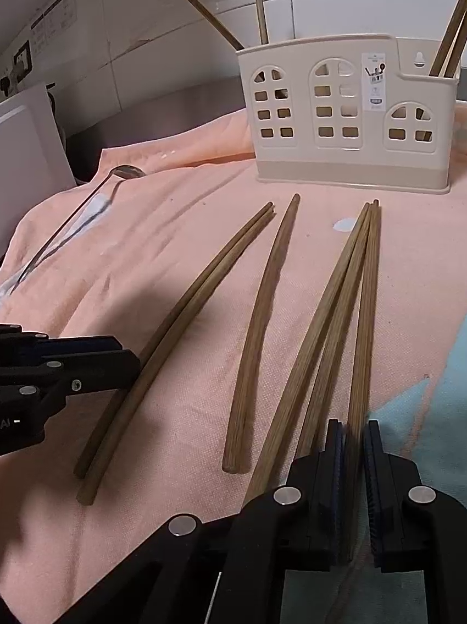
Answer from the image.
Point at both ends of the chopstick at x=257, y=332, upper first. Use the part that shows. x=296, y=193 and x=231, y=473
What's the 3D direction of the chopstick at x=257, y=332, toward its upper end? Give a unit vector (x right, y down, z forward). (0.22, -0.69, 0.69)
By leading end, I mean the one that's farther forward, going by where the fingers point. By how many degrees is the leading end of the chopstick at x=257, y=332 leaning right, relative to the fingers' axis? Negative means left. -1
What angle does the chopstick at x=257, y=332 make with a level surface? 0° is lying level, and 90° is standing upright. 0 degrees
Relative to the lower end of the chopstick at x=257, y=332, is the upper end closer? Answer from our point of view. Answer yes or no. no
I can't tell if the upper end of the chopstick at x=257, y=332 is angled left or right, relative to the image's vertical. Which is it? right
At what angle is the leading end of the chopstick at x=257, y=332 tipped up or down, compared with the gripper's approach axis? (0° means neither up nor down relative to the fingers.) 34 degrees up
